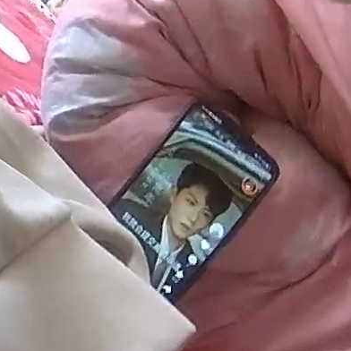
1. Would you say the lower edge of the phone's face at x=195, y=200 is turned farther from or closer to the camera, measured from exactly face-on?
closer
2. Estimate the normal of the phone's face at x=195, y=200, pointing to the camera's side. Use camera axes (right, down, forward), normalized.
x=-0.01, y=-0.21, z=-0.98
